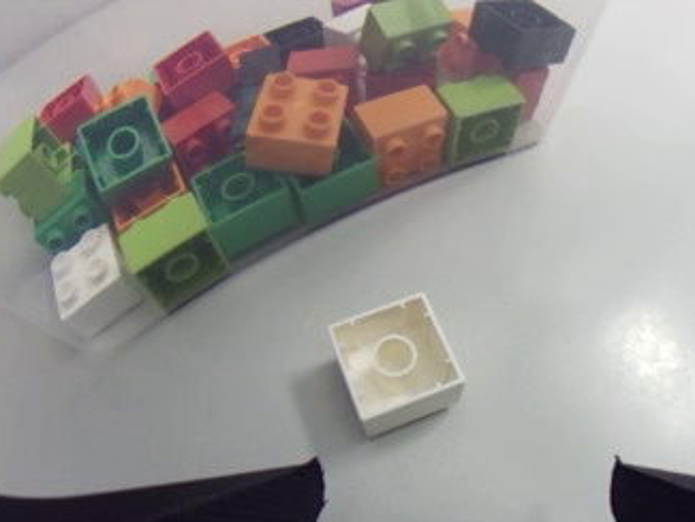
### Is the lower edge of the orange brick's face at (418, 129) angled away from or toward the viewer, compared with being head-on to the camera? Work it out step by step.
Normal (right, down, forward): [0.42, 0.75, -0.51]
Result: Away from the viewer.

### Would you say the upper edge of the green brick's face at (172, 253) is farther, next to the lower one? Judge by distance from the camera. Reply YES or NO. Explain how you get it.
Normal (right, down, forward): [0.48, 0.70, -0.53]
Result: NO

